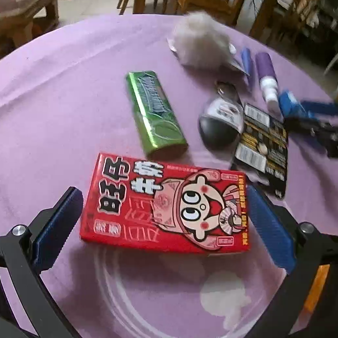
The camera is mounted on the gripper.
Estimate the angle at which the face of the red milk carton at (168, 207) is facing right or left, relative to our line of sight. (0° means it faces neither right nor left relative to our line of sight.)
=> 8 degrees right
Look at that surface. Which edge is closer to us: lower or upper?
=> the lower edge
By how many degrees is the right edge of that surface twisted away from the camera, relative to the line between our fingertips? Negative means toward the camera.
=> 5
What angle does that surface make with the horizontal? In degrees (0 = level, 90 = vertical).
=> 6 degrees
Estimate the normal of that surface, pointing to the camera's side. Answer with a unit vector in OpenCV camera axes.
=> x=0.13, y=-0.35, z=-0.93
